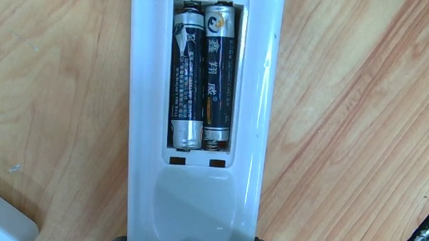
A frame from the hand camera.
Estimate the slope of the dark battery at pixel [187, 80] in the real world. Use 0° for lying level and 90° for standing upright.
3°
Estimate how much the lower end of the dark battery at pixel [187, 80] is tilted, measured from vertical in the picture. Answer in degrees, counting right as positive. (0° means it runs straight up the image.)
-1
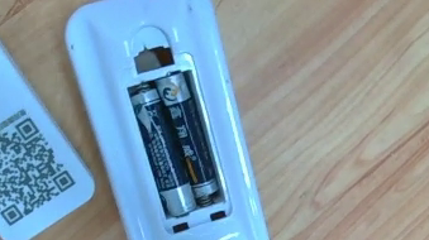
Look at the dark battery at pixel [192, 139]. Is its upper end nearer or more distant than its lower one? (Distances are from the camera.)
Nearer
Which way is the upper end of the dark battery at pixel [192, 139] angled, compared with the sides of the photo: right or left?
Left
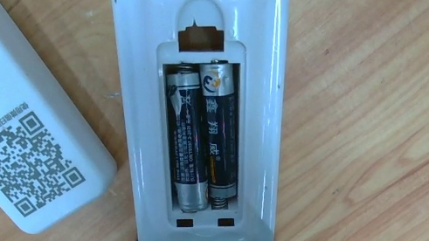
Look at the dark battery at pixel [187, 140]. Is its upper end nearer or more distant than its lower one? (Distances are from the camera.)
Nearer
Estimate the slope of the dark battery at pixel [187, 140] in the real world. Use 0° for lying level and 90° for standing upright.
2°
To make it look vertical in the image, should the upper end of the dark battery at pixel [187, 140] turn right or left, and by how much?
Turn it right by 4°
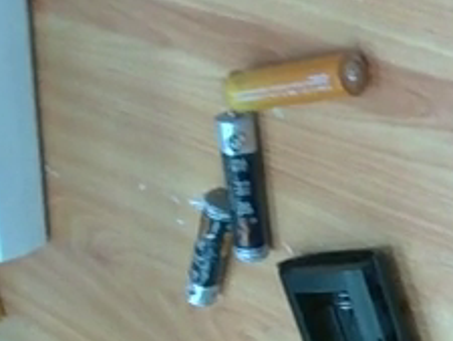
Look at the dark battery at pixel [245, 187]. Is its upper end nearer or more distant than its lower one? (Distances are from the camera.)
Nearer
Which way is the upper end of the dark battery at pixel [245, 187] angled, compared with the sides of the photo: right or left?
Left
